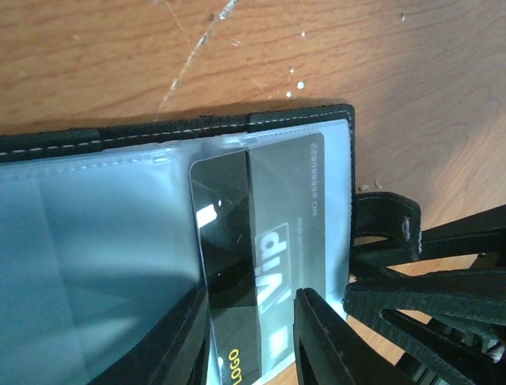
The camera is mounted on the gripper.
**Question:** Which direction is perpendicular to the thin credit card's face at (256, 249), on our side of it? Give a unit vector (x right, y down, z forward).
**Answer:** x=0.63, y=0.18, z=-0.76

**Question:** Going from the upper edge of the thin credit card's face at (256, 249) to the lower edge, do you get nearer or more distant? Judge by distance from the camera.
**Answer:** More distant.

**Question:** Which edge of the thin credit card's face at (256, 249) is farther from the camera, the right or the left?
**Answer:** Right.

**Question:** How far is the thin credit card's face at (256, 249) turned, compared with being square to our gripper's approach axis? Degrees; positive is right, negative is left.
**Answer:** 39

